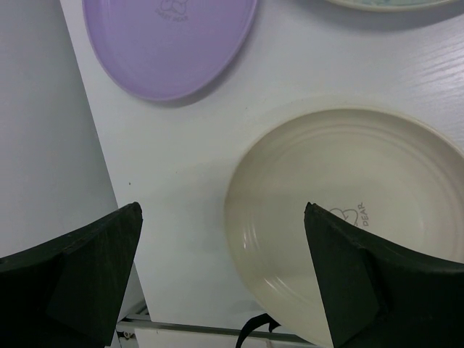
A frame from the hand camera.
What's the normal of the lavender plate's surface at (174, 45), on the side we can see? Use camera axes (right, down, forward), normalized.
(-0.45, 0.20, -0.87)

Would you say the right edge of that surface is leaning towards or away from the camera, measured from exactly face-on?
towards

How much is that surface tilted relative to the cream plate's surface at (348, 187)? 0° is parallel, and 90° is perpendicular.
1°

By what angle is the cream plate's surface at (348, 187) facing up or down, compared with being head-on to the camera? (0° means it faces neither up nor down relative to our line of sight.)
down by 13°

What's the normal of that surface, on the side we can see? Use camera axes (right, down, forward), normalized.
(-0.47, 0.18, -0.87)

